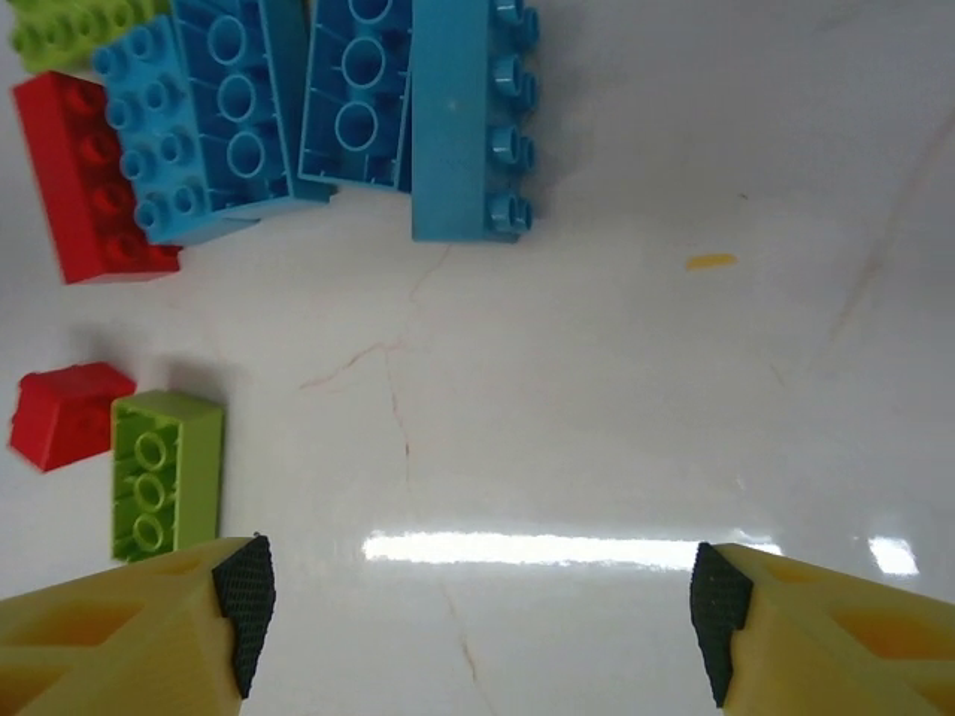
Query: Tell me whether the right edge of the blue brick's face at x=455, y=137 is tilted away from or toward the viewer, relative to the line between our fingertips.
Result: toward
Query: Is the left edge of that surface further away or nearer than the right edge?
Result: further away
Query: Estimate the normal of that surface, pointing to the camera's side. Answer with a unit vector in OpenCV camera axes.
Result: [-0.29, 0.17, -0.94]
